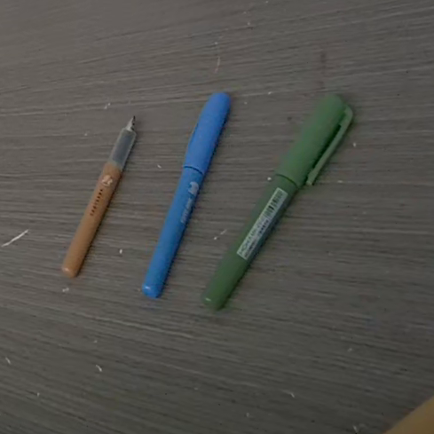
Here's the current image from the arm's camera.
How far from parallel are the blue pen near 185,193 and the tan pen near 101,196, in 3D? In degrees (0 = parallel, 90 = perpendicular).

1°

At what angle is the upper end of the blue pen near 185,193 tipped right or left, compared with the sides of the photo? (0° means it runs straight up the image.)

19° right

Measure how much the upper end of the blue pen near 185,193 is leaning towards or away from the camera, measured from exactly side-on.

26° away from the camera

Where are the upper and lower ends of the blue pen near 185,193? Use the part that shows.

221,92 and 149,296

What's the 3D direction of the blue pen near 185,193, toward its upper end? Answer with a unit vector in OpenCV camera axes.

(0.31, -0.85, 0.42)

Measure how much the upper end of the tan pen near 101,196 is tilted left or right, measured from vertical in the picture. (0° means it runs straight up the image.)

24° right

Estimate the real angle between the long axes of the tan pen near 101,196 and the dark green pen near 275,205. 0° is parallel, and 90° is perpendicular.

15°

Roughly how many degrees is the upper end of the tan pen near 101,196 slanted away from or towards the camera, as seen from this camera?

24° away from the camera

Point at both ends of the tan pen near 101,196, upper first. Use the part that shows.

135,119 and 67,275

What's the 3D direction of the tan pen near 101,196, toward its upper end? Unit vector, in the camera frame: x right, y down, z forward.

(0.33, -0.84, 0.43)

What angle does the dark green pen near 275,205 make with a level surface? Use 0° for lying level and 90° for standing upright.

0°

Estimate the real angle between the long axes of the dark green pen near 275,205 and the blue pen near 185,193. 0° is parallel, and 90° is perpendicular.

15°

